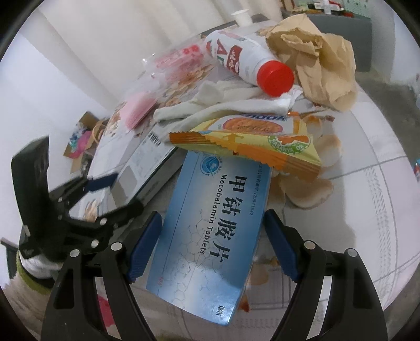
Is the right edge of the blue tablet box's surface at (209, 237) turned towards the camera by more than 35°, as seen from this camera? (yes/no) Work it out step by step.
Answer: Normal (right, down, forward): (-0.34, -0.38, -0.86)
Result: no
